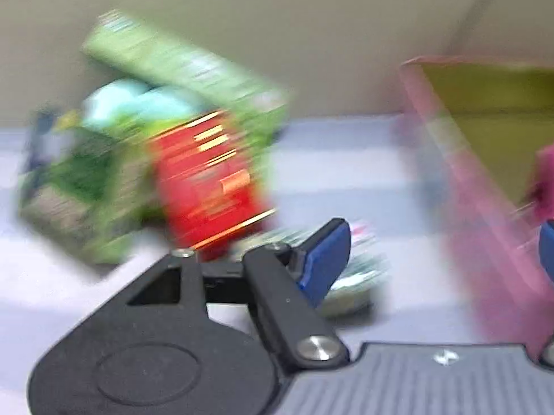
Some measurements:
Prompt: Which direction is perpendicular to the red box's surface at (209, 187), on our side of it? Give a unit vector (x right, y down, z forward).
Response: [0.10, -0.48, -0.87]

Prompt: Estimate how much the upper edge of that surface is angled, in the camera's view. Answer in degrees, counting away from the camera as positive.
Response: 31

